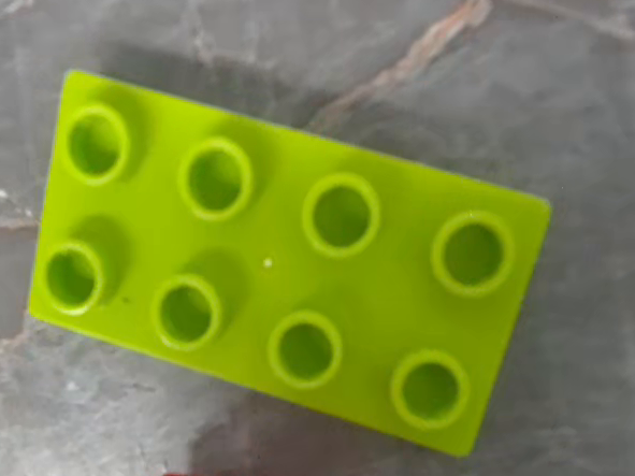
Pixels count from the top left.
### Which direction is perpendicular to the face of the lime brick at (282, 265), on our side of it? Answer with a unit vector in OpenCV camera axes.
[-0.14, 0.01, -0.99]

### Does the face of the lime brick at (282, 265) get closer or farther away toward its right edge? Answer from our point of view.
Closer.

